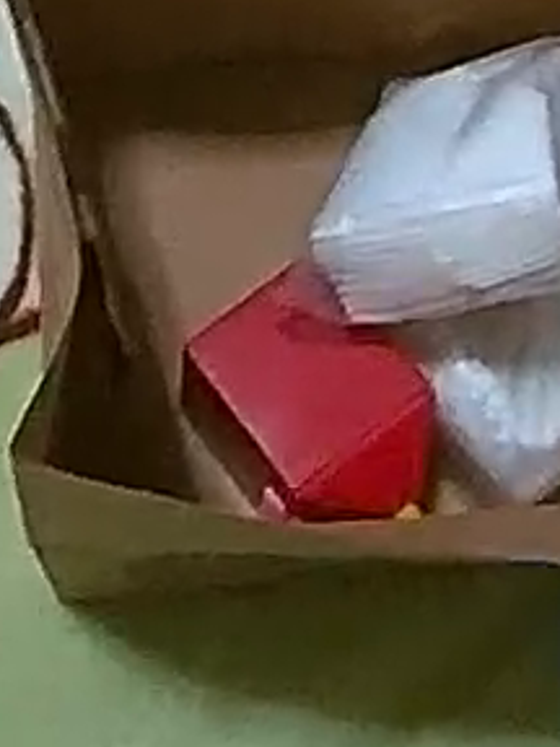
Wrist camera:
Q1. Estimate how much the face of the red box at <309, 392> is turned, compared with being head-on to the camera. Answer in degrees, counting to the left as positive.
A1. -6

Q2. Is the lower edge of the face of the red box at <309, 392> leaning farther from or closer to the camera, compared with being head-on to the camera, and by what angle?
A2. closer by 12°

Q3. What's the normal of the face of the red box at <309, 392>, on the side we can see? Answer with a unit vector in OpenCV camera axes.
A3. [0.08, -0.23, -0.97]

